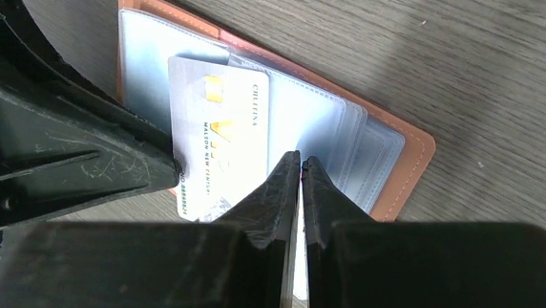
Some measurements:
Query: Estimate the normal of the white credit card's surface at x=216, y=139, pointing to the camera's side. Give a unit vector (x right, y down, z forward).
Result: (-0.49, 0.37, -0.79)
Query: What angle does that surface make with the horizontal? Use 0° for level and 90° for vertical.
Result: 3 degrees
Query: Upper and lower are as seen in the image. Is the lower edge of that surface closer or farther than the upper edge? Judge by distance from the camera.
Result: farther
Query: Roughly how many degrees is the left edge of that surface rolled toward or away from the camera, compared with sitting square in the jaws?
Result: away by 25 degrees
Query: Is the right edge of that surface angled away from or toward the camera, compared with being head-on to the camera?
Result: toward
